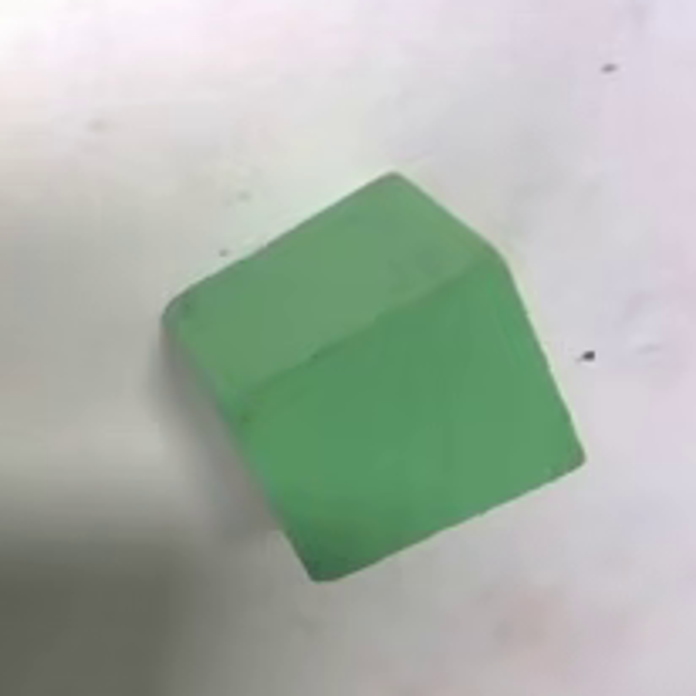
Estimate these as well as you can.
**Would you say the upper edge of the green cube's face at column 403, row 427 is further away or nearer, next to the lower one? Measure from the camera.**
nearer

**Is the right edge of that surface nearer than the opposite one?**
no

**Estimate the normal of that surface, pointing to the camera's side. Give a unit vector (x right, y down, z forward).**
(0.29, 0.39, -0.87)

